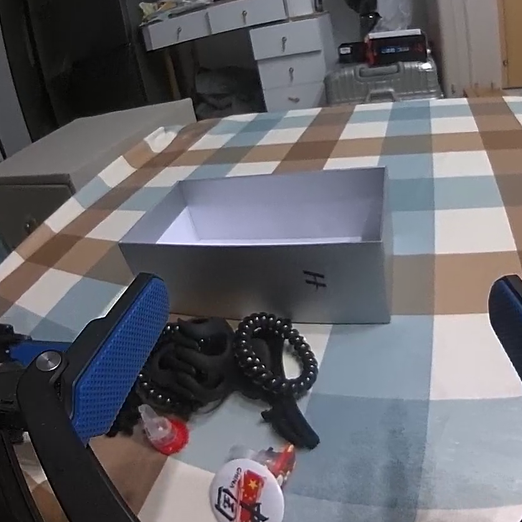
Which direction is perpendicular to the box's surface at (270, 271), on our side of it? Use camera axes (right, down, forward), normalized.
[-0.30, 0.61, -0.73]

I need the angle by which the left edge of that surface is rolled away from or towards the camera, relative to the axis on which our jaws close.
9 degrees away

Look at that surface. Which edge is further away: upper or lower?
lower

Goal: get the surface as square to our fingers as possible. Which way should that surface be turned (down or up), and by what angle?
turn it 10 degrees up

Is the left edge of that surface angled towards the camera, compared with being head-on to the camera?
no

